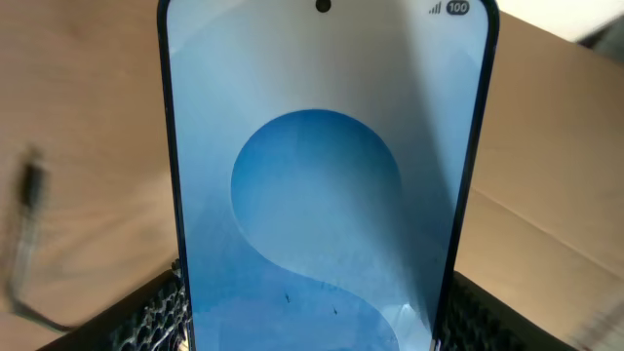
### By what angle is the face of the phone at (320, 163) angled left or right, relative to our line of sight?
Left by 1°.

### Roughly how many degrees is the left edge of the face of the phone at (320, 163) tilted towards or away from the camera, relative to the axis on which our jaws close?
Away from the camera by 2°.

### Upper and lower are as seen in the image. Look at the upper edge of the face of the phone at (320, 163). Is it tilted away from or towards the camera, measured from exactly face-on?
Towards the camera.

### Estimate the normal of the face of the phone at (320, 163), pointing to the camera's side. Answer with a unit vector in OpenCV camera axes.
[-0.05, 0.28, -0.96]

